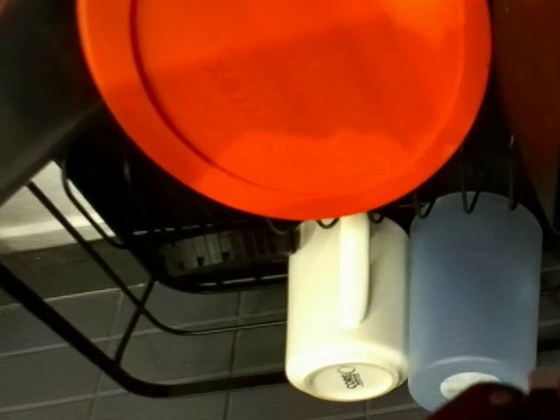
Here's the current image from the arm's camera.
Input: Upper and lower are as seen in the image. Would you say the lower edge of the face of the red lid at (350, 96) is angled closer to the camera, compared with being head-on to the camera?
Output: No
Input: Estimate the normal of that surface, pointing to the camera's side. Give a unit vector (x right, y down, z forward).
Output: [-0.05, 0.49, -0.87]
